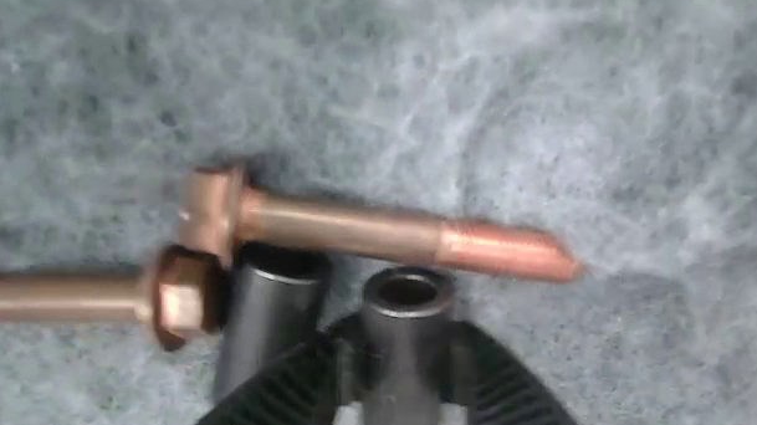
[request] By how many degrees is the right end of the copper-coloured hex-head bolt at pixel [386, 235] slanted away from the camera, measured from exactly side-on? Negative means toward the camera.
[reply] 2
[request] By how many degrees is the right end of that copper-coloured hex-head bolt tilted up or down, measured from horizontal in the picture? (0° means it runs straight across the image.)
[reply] down by 8 deg
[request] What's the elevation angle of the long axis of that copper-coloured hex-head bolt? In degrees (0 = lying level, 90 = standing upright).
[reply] 0 deg
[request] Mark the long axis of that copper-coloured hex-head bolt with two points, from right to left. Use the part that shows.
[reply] [584, 262] and [181, 206]
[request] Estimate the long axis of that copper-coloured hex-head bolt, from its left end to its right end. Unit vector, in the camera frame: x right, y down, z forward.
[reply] [0.99, 0.14, 0.01]
